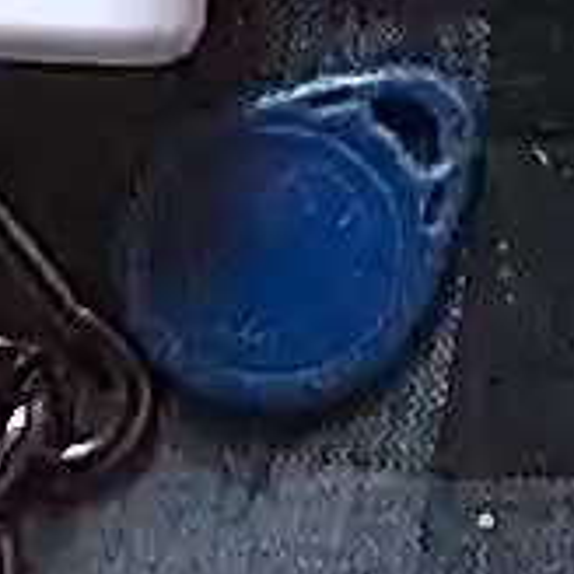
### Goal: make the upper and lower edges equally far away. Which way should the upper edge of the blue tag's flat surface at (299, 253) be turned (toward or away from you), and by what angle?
turn it 6 degrees away from me

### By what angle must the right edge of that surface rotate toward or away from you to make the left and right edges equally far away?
0 degrees

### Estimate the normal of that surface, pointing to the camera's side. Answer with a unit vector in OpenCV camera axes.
(0.00, 0.12, -0.99)

